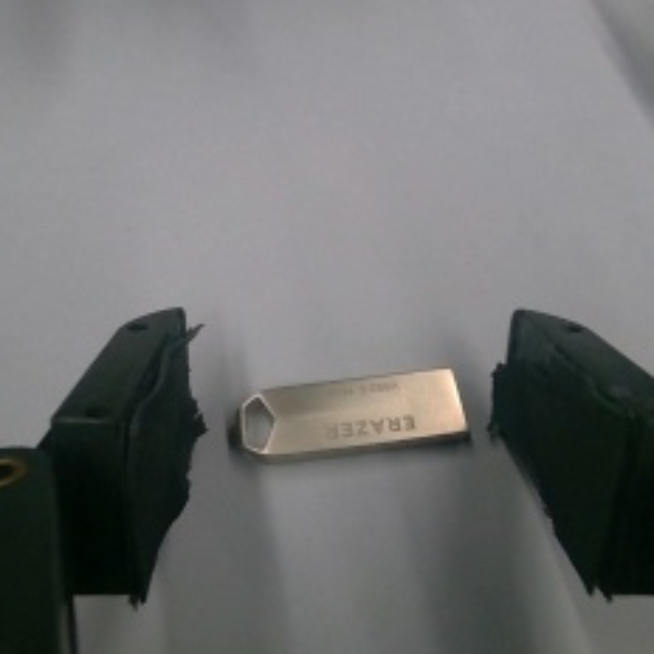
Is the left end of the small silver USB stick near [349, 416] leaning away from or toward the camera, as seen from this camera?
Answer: toward
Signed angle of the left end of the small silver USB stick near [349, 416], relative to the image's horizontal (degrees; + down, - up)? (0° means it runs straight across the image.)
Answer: 6
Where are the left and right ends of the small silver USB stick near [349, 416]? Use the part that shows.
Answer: [237, 428] and [464, 403]
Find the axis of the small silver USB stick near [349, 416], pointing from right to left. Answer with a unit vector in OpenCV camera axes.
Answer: [-0.99, 0.10, -0.12]
